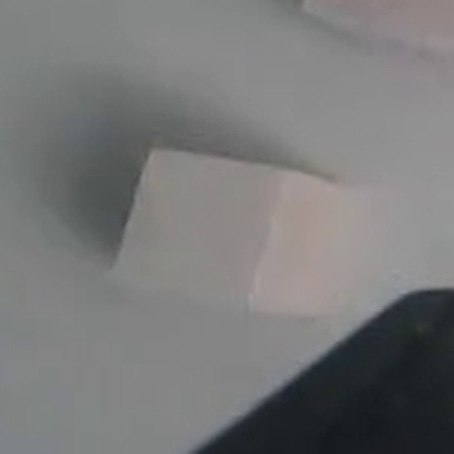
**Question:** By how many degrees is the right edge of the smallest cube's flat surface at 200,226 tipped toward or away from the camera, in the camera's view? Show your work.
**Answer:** Normal (right, down, forward): (-0.48, -0.11, -0.87)
Result: toward the camera by 30 degrees

